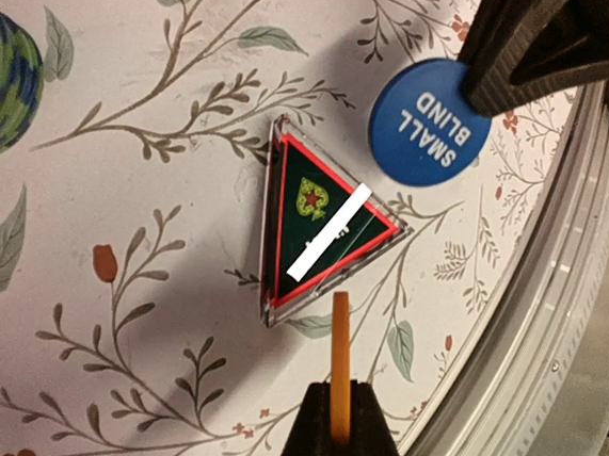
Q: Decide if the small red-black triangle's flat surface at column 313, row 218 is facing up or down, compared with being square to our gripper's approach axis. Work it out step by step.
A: Normal (right, down, forward): [0.39, 0.04, -0.92]
Fingers: [0.09, -0.47, 0.88]
Result: up
